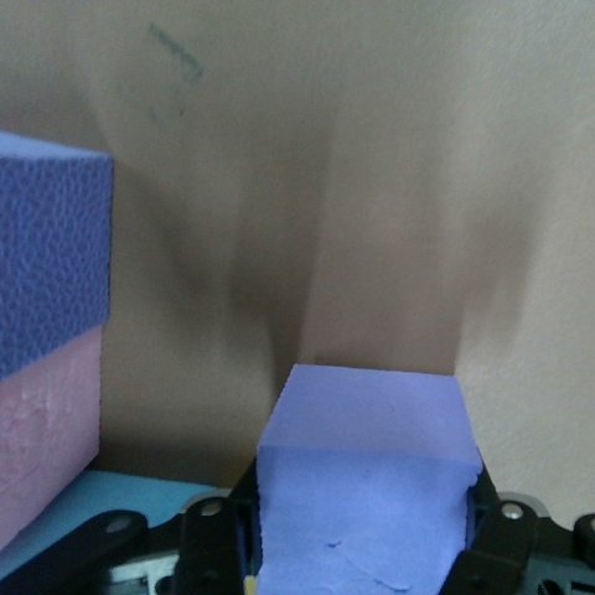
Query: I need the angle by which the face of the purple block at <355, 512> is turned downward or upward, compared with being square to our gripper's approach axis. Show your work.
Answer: Normal (right, down, forward): [-0.15, 0.20, -0.97]
Fingers: [0.21, -0.08, 0.97]
Result: down by 7 degrees
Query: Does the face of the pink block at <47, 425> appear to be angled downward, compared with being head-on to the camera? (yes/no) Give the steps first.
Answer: Normal (right, down, forward): [0.97, 0.20, -0.16]
Result: yes
